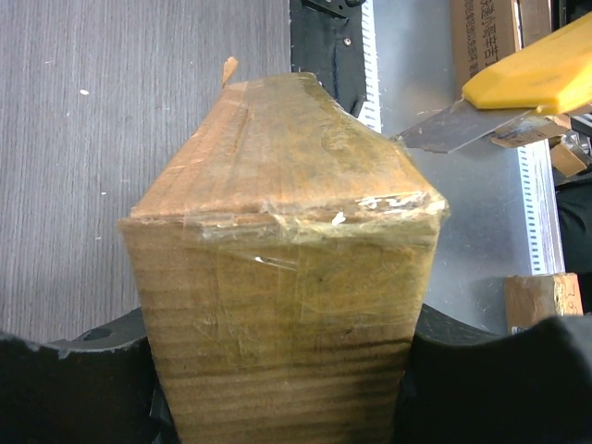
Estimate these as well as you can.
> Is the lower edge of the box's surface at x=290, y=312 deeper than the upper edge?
Yes
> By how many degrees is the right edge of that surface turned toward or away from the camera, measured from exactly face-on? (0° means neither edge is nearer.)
Away by 3 degrees
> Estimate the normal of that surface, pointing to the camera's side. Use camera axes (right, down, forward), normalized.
[0.06, 0.43, -0.90]
